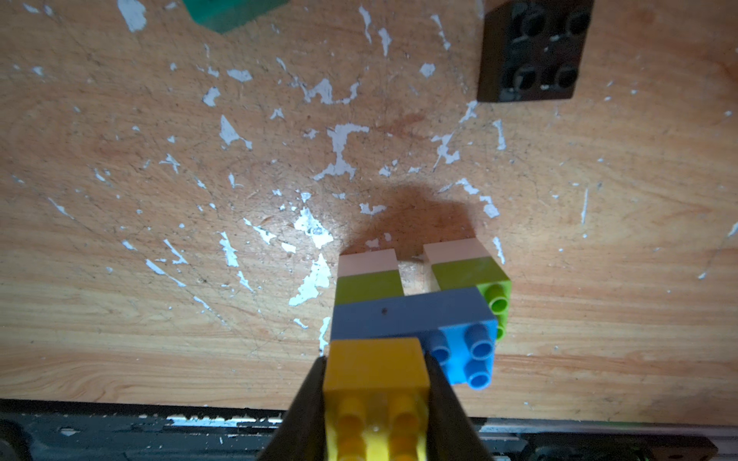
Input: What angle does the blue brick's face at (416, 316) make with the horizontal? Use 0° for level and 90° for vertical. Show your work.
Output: Normal (right, down, forward): x=-0.11, y=-0.88, z=-0.46
Up: x=0.05, y=0.44, z=-0.90
Result: 89 deg
